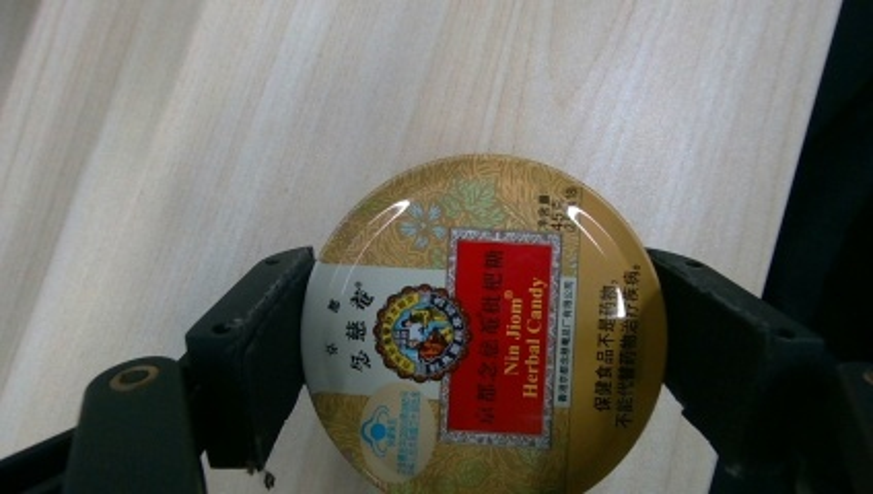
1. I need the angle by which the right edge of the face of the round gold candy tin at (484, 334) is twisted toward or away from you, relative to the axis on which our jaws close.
toward me by 2°
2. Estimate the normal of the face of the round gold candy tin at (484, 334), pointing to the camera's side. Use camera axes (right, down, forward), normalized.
(-0.03, -0.03, -1.00)
